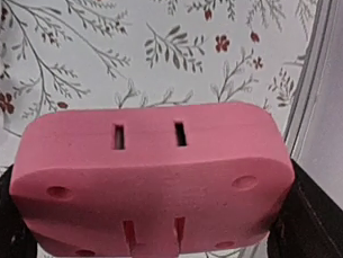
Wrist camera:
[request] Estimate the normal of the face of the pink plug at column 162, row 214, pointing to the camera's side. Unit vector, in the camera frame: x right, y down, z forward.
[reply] (0.12, 0.70, -0.71)
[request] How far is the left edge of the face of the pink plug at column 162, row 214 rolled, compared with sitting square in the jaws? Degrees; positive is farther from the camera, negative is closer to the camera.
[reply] -4
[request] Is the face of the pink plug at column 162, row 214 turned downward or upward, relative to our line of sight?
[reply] Downward.
